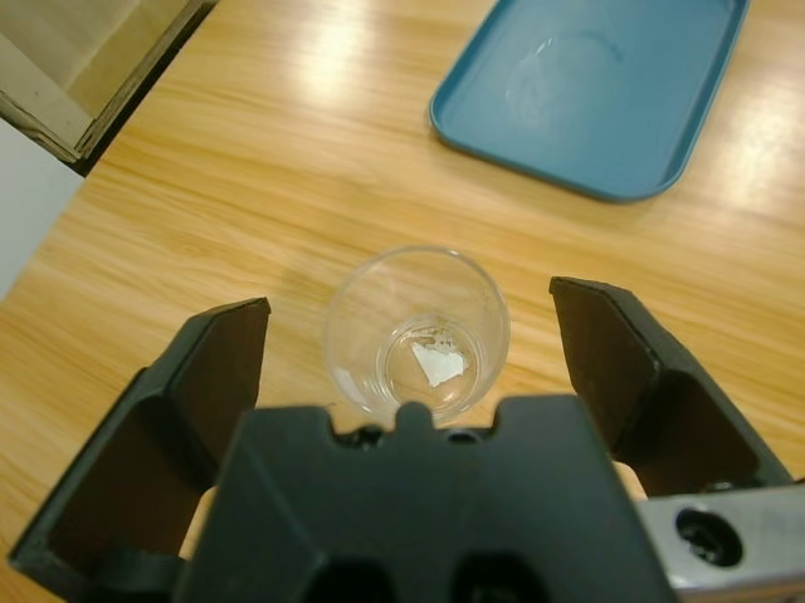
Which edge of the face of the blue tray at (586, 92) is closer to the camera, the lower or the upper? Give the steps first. Normal (right, down, forward): [-0.17, -0.36, -0.92]
Result: the lower edge
